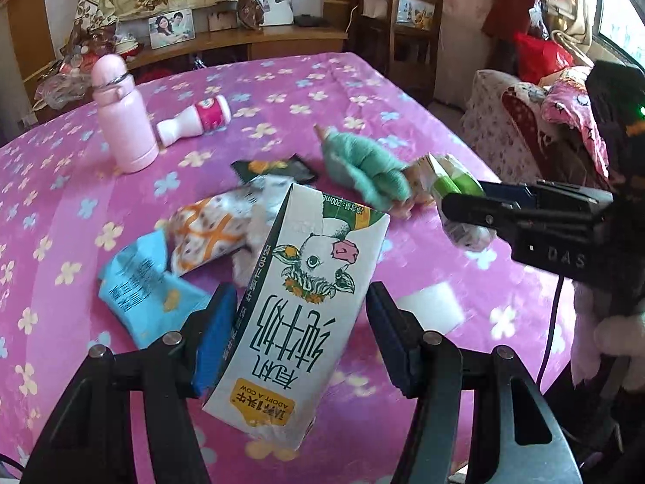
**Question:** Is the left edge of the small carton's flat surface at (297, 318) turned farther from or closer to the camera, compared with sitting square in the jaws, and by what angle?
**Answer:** farther from the camera by 5°

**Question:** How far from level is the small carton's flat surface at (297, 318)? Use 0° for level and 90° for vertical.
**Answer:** 24°

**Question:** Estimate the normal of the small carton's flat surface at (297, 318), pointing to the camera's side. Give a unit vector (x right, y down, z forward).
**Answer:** (0.02, -0.20, -0.98)

